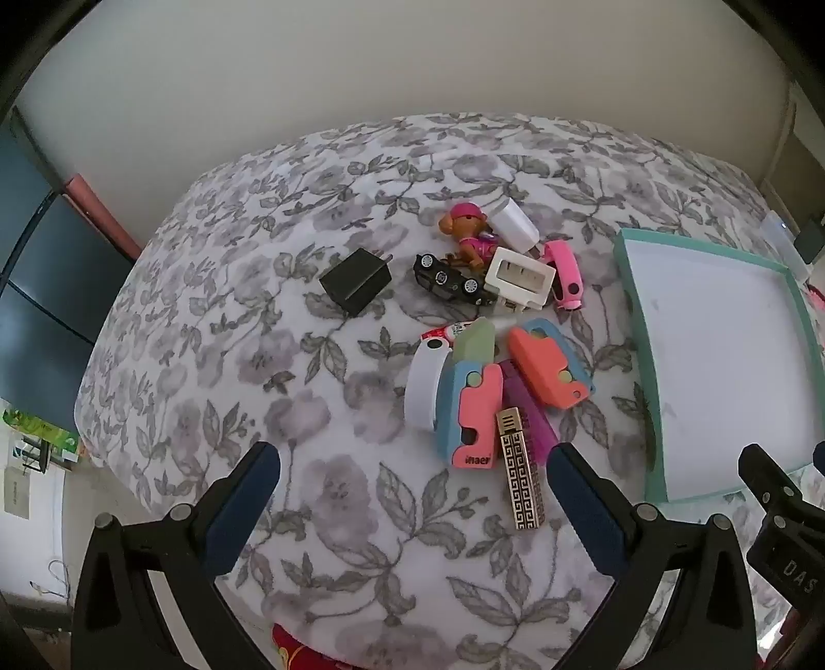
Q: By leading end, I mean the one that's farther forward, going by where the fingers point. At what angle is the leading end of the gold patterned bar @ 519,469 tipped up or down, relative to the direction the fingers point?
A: 61 degrees up
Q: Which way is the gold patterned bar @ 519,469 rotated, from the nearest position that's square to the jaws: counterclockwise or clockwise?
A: Counterclockwise
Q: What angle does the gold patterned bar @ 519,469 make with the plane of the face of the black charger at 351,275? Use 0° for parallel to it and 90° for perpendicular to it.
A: 14 degrees
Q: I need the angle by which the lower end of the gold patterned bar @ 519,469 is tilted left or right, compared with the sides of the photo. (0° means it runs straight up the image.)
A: 10 degrees right
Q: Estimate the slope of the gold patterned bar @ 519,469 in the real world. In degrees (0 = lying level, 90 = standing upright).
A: 13 degrees
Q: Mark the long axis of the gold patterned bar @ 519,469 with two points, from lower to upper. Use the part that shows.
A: 529,530 and 507,408
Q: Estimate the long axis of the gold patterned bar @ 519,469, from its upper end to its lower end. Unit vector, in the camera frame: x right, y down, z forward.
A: [0.19, 0.94, -0.29]
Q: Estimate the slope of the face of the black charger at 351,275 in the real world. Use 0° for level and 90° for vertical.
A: 5 degrees
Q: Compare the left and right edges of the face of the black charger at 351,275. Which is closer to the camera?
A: Right
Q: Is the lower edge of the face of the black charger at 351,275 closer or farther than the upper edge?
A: Closer
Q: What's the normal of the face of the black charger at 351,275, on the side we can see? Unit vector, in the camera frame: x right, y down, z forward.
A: [-0.13, -0.49, -0.86]
